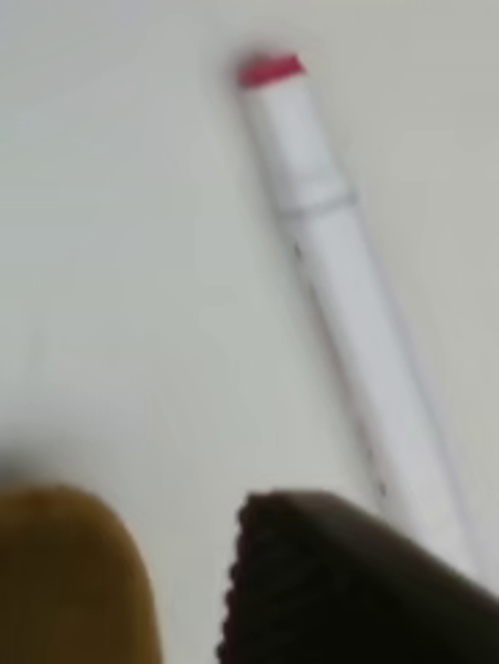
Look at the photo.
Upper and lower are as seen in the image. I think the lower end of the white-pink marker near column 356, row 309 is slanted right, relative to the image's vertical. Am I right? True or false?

true

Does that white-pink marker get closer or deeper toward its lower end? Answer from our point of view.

deeper

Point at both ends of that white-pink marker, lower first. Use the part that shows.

column 451, row 582 and column 266, row 54

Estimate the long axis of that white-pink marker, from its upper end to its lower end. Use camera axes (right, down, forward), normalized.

[0.29, 0.94, 0.19]

